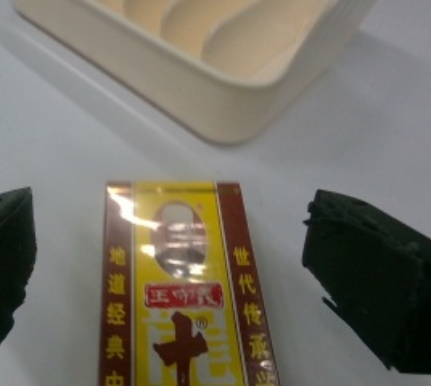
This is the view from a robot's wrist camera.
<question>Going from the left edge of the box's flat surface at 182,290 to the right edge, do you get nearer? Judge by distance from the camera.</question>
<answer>No.</answer>
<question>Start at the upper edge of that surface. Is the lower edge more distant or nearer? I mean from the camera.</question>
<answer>Nearer.</answer>
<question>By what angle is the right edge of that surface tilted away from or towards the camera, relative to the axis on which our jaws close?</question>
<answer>0°.</answer>
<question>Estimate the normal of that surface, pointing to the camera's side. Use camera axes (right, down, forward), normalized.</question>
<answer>(0.20, -0.55, -0.81)</answer>
